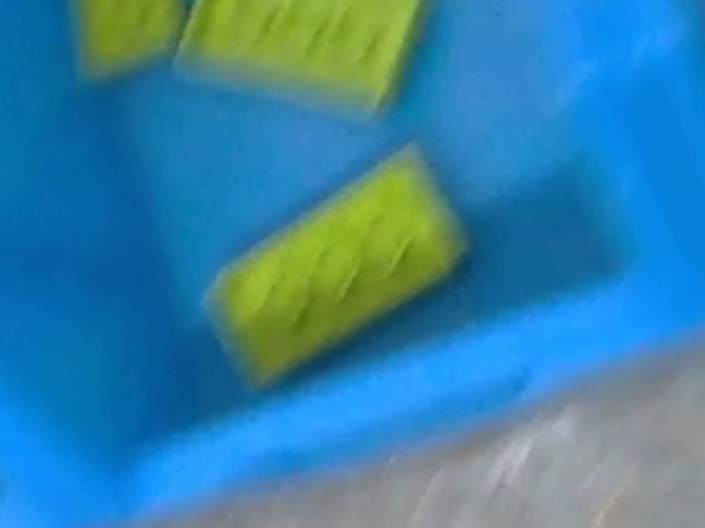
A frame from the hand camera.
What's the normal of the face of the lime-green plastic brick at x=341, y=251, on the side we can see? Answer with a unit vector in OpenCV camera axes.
[-0.38, -0.03, -0.92]
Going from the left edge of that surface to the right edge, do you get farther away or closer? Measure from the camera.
Closer
